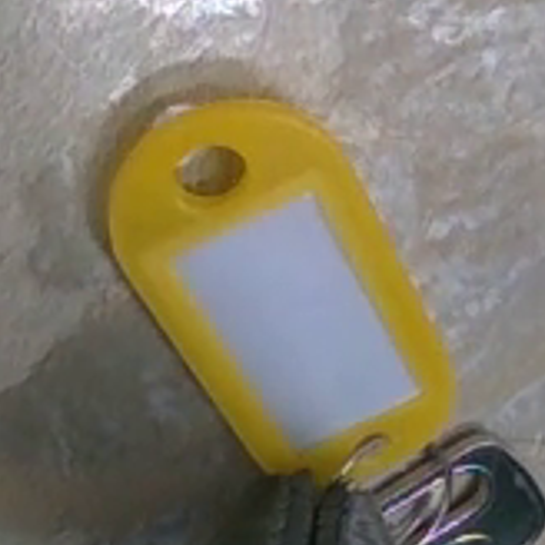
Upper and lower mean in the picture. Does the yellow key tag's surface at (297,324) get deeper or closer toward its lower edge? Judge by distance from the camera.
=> deeper
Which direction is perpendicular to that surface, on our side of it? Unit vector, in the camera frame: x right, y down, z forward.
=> x=0.29, y=0.51, z=-0.81
